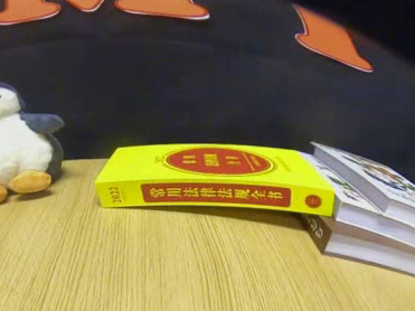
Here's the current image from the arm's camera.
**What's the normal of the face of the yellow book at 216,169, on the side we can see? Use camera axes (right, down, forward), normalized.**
x=-0.04, y=-0.95, z=-0.30

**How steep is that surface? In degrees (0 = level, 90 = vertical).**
6 degrees.

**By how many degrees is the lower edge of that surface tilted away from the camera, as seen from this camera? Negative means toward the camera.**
-70

